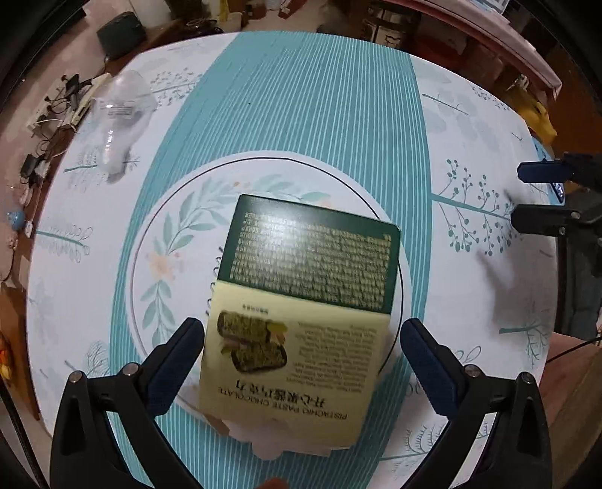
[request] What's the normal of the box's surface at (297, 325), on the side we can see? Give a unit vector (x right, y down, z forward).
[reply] (0.04, -0.20, -0.98)
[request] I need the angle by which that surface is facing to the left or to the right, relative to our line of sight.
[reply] 1° right.
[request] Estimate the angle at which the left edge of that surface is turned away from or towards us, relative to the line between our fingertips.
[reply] 1° towards.
